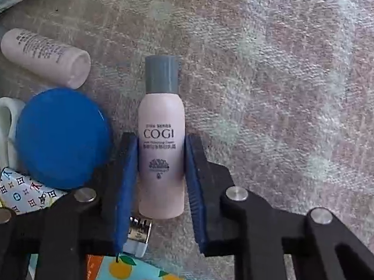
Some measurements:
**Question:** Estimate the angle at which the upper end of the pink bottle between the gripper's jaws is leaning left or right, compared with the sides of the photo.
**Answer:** Left by 1 degree

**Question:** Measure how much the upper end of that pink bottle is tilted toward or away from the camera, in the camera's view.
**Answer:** Toward the camera by 3 degrees

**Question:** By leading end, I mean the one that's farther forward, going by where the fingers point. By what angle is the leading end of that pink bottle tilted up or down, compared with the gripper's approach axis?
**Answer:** Up by 63 degrees

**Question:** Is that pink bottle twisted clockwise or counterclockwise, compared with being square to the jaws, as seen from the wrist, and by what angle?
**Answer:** Counterclockwise by 1 degree

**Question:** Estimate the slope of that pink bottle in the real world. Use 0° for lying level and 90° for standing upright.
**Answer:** 2 degrees

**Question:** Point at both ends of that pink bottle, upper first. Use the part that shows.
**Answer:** 160,55 and 162,218

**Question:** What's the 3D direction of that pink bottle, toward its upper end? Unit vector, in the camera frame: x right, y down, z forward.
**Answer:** (-0.02, -1.00, -0.05)

